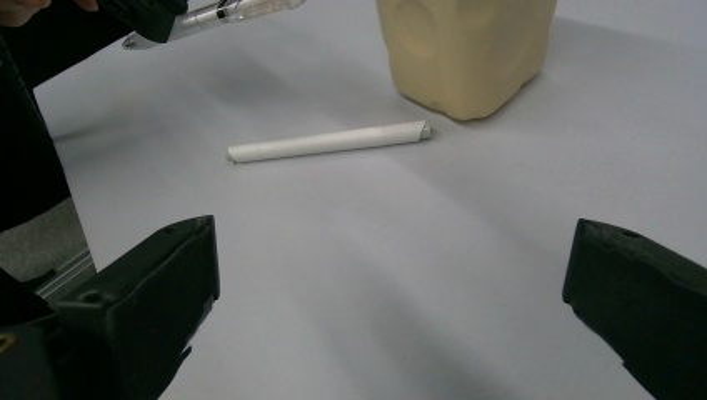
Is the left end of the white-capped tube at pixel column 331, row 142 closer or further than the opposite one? Further
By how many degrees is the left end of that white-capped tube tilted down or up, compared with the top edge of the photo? Down by 7 deg
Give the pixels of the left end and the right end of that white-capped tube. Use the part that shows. column 229, row 155 and column 431, row 130
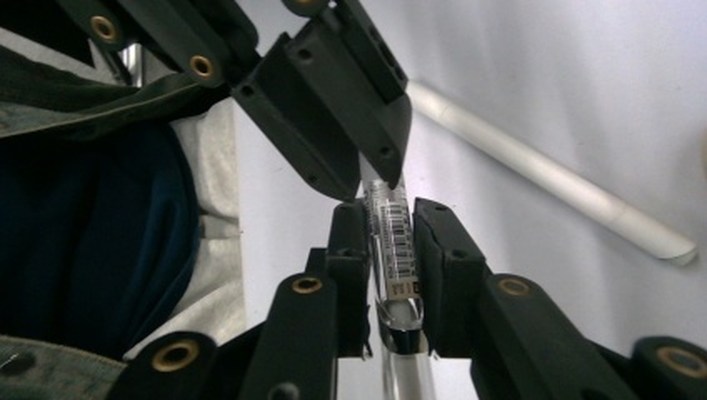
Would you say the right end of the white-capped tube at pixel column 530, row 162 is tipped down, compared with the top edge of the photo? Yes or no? Yes
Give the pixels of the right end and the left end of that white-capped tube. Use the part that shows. column 691, row 259 and column 406, row 88
